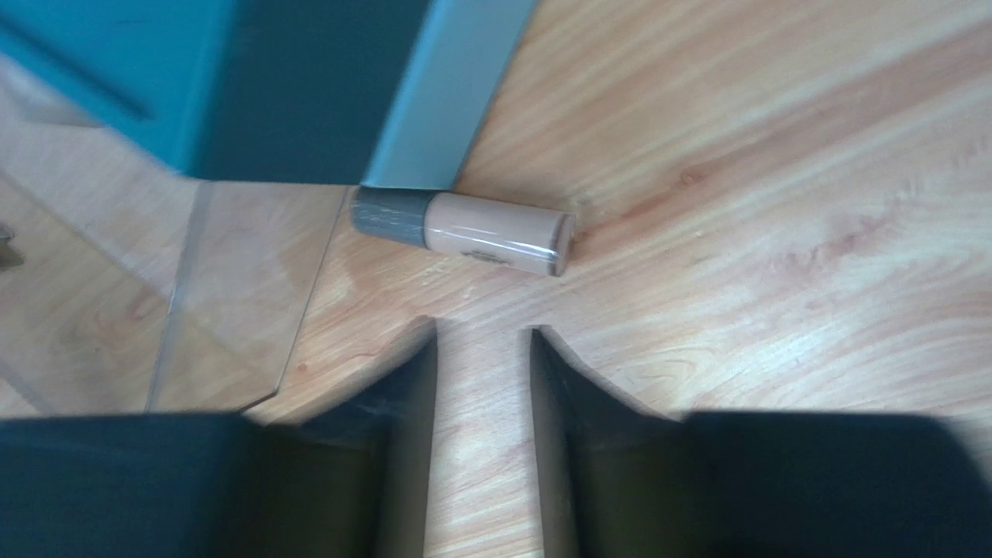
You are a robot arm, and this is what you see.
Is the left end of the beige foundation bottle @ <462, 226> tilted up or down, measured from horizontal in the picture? Up.
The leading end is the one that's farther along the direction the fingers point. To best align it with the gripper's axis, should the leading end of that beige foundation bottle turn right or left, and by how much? Turn it 69 degrees right.
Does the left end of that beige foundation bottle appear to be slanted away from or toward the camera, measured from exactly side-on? Away.
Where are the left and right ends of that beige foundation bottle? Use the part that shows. <351, 204> and <569, 248>
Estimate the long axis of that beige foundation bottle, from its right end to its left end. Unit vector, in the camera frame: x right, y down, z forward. (-0.93, -0.22, 0.29)
